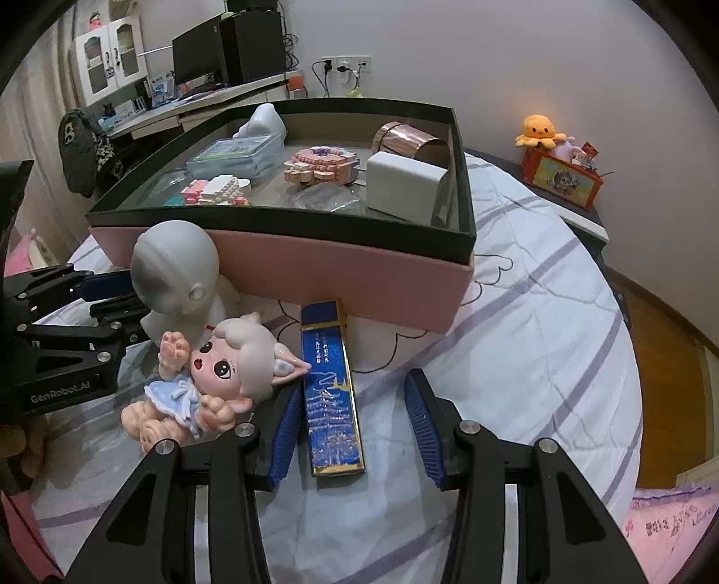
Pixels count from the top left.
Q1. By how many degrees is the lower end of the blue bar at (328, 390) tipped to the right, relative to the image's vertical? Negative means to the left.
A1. 6

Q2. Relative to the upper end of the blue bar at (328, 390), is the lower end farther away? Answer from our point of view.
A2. nope

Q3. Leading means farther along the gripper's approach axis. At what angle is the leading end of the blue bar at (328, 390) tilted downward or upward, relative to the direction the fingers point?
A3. up by 40°

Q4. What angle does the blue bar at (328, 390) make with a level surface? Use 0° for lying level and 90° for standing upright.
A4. 0°

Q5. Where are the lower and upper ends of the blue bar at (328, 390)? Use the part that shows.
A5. (338, 477) and (321, 301)

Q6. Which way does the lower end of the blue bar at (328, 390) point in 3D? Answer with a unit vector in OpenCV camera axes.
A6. x=0.14, y=0.77, z=-0.62

